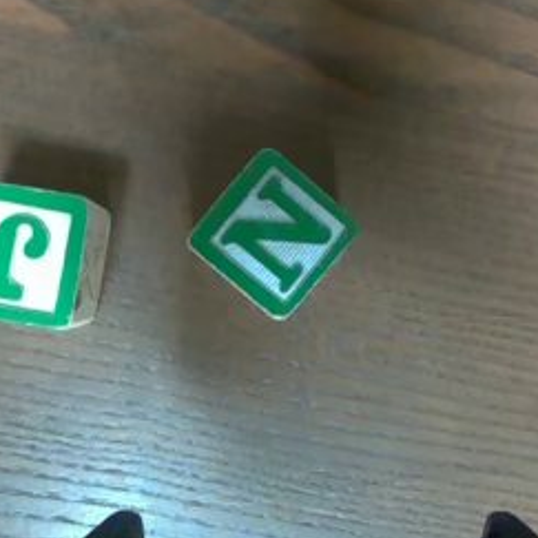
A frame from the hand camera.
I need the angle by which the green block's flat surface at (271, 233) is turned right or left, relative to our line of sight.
Right by 4 degrees.

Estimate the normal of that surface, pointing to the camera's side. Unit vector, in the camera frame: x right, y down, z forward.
[0.07, -0.03, -1.00]

